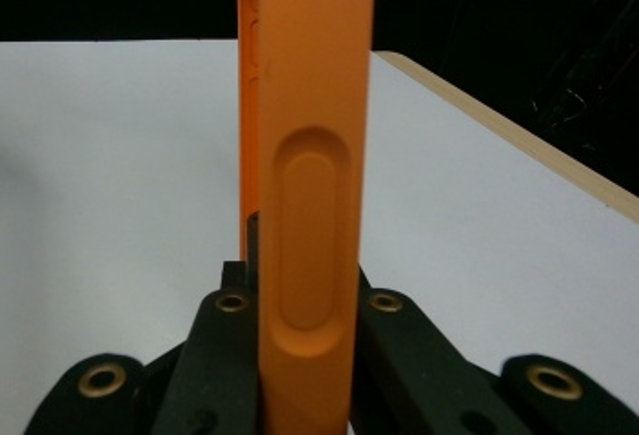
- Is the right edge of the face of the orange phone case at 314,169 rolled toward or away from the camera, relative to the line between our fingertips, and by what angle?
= toward by 2°
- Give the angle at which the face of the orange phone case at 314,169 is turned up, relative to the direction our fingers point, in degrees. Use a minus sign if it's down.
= 1
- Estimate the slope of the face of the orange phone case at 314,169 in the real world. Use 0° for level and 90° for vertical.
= 65°
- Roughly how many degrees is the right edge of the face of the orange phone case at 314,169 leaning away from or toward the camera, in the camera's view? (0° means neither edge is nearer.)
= away by 7°
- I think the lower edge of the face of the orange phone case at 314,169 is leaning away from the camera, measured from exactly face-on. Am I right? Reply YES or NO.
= YES
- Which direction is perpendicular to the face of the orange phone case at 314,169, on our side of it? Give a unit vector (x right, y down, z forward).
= (0.13, 0.29, -0.95)
